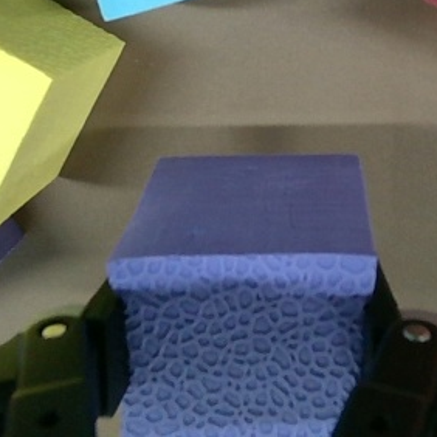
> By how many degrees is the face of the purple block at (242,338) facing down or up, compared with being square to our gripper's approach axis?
4 degrees down
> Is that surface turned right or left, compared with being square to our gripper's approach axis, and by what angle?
1 degree left
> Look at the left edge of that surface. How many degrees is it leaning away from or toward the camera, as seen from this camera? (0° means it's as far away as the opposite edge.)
5 degrees away
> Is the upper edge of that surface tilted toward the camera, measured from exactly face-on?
yes
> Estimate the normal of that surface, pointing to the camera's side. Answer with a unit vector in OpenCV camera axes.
[-0.12, 0.38, -0.92]
